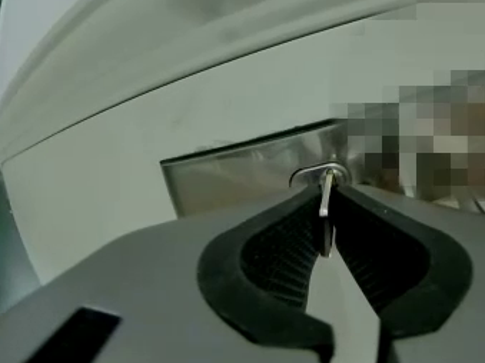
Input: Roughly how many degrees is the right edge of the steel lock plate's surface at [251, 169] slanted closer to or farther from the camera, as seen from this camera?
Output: Closer to the camera by 27 deg.
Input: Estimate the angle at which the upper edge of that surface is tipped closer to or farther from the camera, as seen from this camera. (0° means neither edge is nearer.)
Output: Closer to the camera by 22 deg.
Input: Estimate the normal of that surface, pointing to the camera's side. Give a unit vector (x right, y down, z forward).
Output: (-0.45, 0.39, -0.80)
